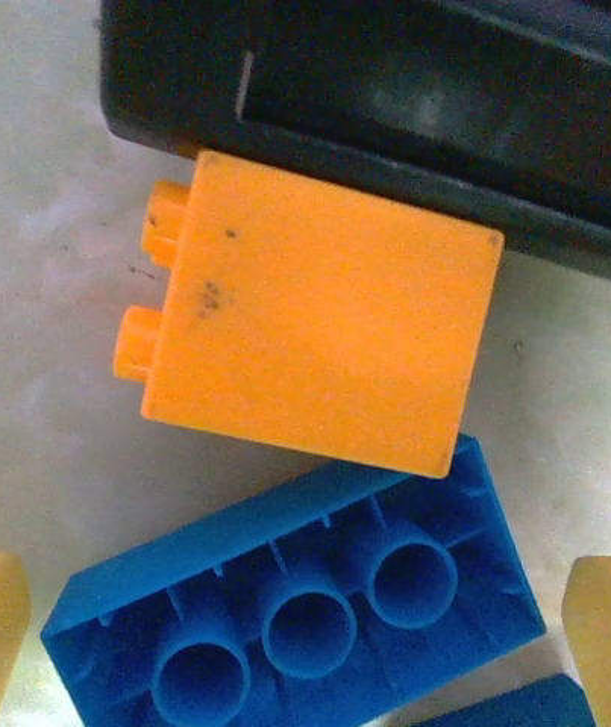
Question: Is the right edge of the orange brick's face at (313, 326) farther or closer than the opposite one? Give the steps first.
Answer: Normal (right, down, forward): (0.18, 0.07, -0.98)
Result: Farther.

